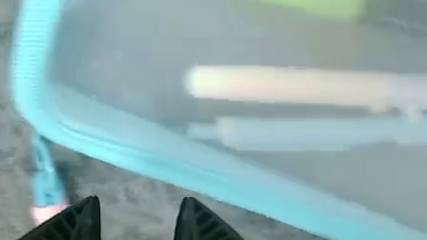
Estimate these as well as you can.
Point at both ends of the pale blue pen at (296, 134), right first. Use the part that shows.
(426, 132) and (188, 135)
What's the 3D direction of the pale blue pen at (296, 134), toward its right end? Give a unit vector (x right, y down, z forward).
[0.98, -0.01, 0.20]
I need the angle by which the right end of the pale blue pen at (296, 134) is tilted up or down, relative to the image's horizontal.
Up by 1°
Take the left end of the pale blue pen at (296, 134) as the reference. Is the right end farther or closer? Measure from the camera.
Farther
